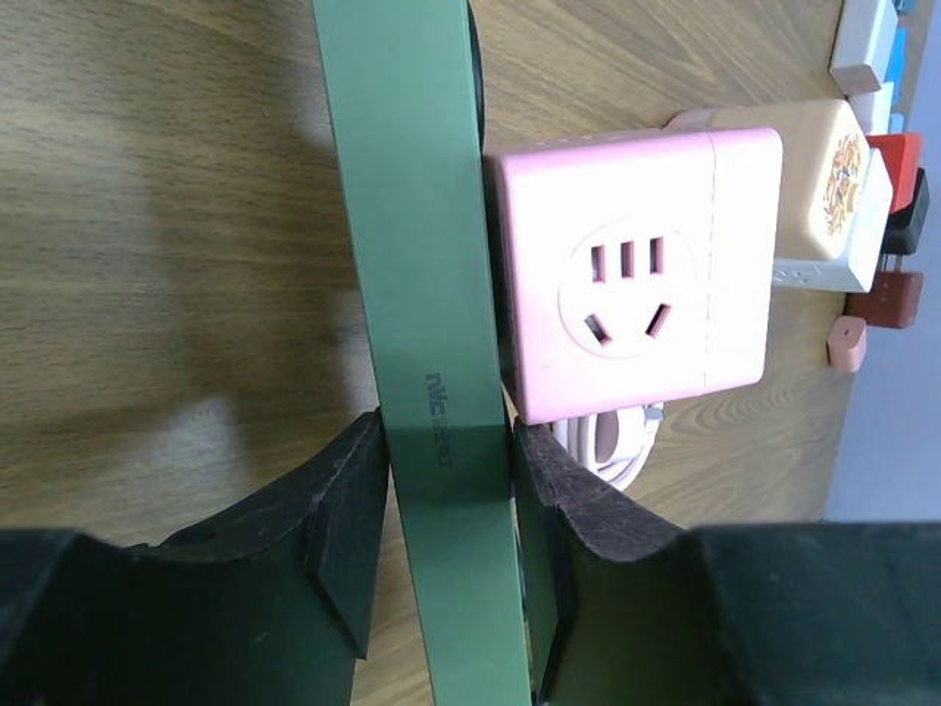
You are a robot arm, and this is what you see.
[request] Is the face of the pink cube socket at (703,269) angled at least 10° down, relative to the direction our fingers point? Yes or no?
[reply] No
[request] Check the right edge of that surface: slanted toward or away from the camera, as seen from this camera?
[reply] Away
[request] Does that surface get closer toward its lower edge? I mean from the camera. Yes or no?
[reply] No
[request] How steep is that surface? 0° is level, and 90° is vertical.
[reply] 35°
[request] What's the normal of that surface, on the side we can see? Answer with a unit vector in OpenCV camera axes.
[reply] (0.15, 0.31, -0.94)
